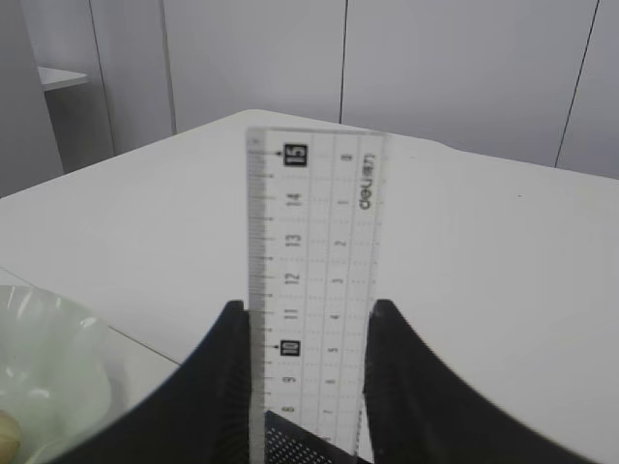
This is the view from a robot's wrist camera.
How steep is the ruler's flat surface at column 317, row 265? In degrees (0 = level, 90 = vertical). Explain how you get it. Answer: Normal (right, down, forward): [-0.02, 0.51, -0.86]
Up: [0.00, -0.87, -0.49]
Result: 89 degrees
